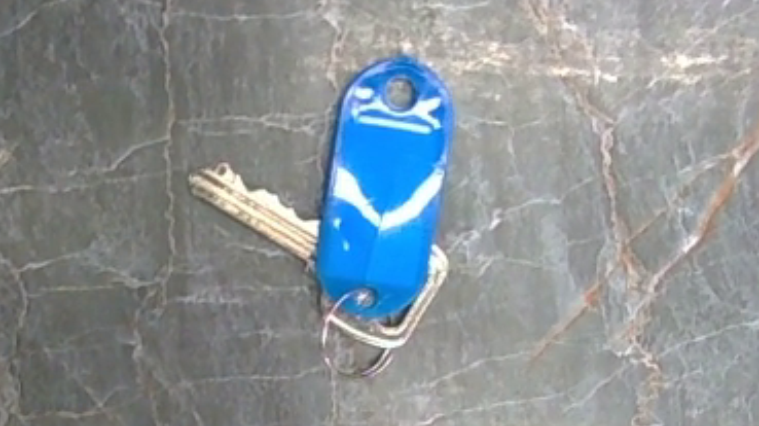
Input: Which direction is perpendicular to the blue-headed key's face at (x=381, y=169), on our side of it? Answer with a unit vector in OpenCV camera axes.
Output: [0.17, -0.13, -0.98]
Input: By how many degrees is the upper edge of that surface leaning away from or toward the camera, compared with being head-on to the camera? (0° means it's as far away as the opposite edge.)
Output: away by 10°
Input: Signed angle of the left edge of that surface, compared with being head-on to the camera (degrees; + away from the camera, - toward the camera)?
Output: -10
